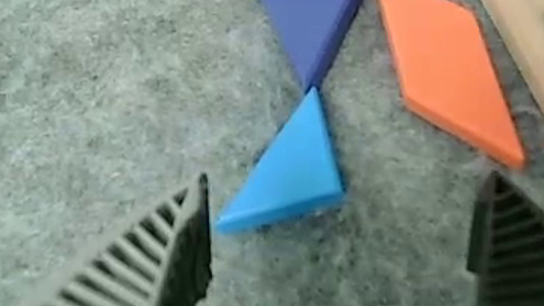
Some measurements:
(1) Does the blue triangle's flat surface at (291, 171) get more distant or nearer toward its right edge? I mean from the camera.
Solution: Nearer
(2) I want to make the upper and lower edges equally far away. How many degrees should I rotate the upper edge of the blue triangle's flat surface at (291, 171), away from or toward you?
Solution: Turn it 25 deg toward me
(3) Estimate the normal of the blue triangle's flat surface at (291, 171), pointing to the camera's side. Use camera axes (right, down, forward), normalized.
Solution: (-0.24, -0.44, -0.87)
